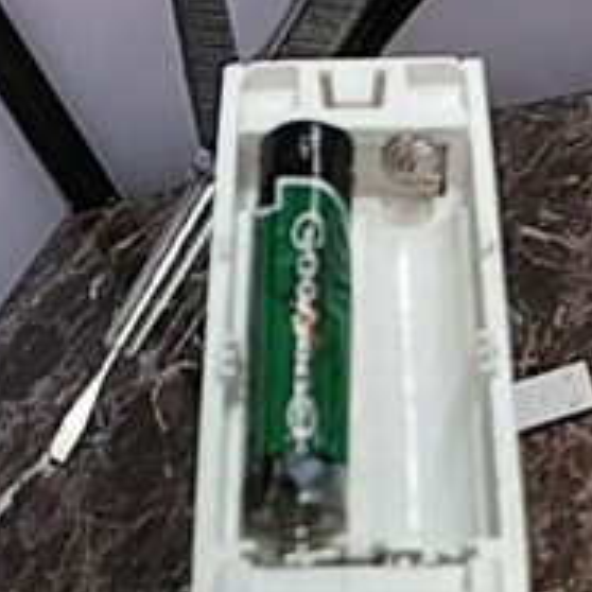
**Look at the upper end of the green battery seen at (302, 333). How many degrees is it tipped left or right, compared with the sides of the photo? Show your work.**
Ends: upper (306, 122); lower (298, 545)
Result: Right by 1°

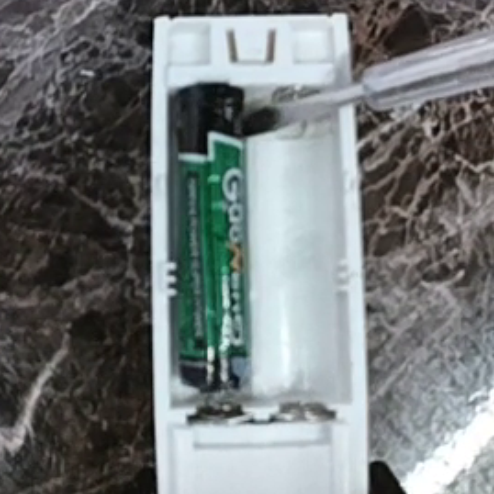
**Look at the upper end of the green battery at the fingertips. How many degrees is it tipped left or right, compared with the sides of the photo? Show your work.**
Ends: upper (210, 85); lower (214, 390)
Result: Left by 1°

